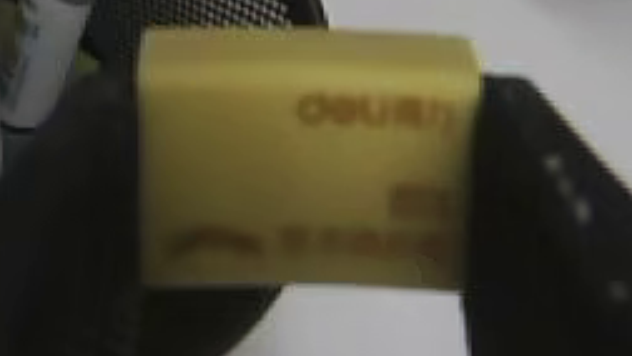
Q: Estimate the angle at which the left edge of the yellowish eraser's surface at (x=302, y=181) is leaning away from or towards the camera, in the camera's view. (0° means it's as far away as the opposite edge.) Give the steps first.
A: Normal (right, down, forward): x=0.01, y=0.38, z=-0.93
Result: 0 degrees
